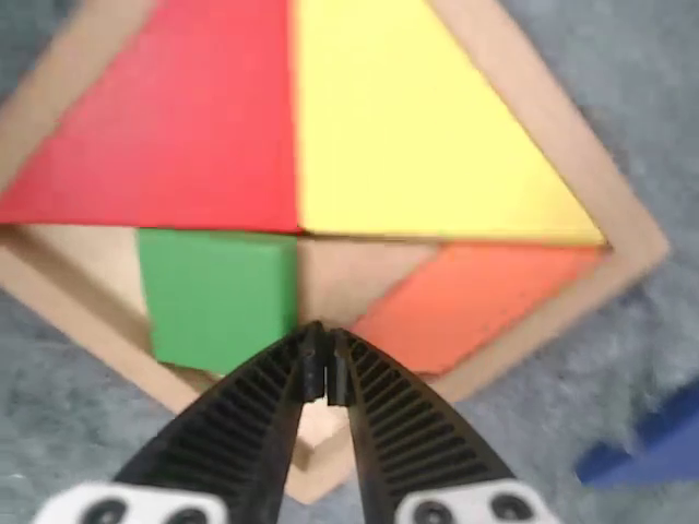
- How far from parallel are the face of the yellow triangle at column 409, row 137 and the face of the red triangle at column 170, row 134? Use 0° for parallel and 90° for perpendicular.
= 1 degree
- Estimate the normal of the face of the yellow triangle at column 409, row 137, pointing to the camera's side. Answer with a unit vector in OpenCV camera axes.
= [0.00, 0.37, -0.93]
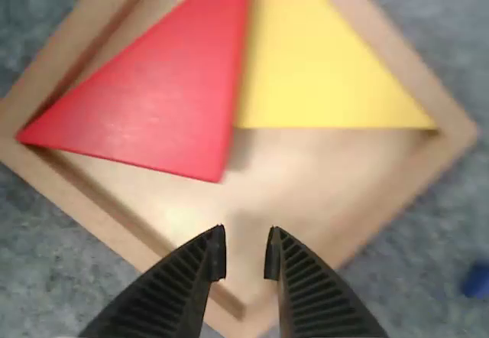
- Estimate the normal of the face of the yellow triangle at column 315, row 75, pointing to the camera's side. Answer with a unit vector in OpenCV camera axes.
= [0.01, 0.18, -0.98]
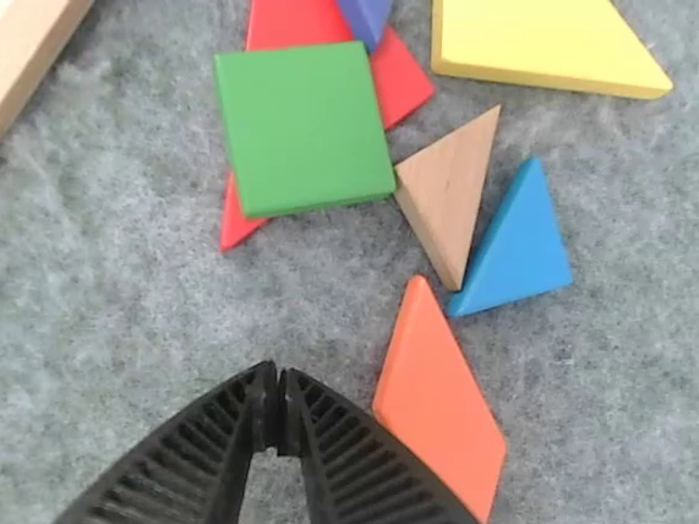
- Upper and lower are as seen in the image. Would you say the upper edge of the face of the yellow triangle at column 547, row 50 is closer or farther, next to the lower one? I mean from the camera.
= Farther
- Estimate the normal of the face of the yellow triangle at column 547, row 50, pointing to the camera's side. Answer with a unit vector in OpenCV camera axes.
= [0.25, -0.09, -0.96]
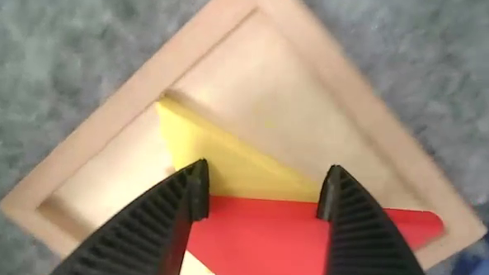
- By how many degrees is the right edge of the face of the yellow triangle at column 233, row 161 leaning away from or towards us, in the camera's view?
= 6 degrees towards
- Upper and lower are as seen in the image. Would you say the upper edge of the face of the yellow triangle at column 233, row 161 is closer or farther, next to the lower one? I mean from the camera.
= Closer
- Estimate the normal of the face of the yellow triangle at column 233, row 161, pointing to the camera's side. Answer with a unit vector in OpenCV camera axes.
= [-0.05, 0.57, -0.82]
